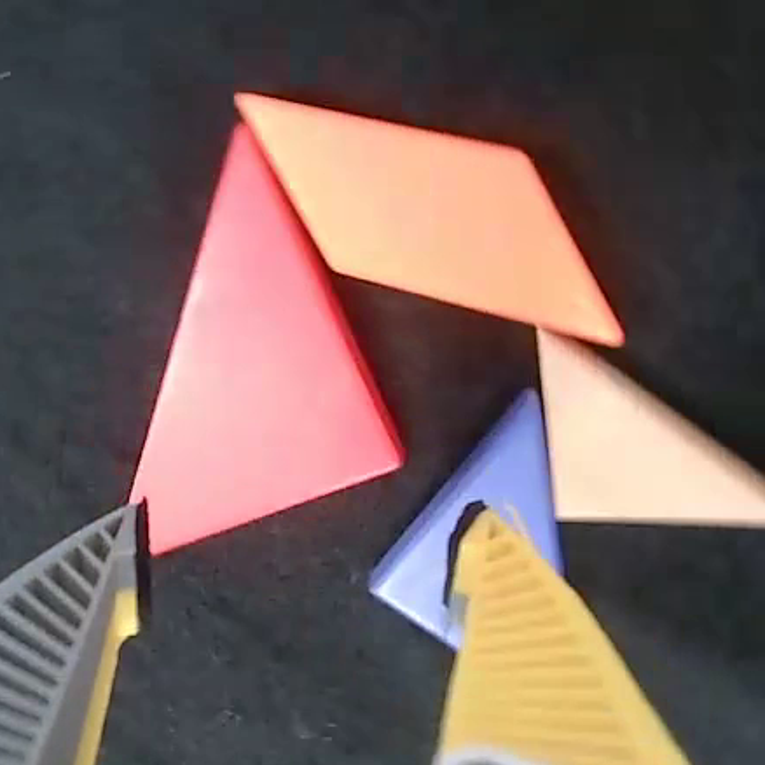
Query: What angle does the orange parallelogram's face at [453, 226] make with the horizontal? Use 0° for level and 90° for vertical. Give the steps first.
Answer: Normal (right, down, forward): [-0.12, 0.28, -0.95]
Up: [-0.15, 0.22, -0.96]
Result: 4 deg
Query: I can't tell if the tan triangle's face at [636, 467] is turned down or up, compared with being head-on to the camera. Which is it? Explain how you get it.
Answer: Normal (right, down, forward): [-0.09, 0.29, -0.95]
Result: down
